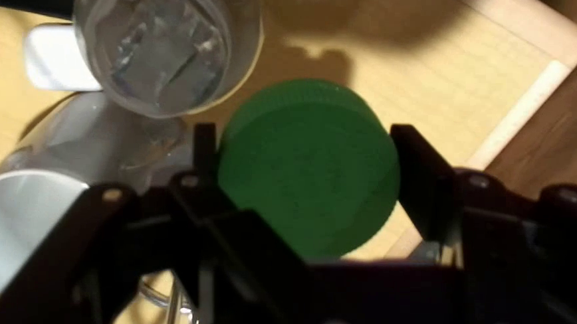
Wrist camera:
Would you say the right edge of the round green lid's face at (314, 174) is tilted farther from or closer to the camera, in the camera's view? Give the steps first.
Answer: Normal (right, down, forward): (0.08, 0.45, -0.89)
Result: farther from the camera
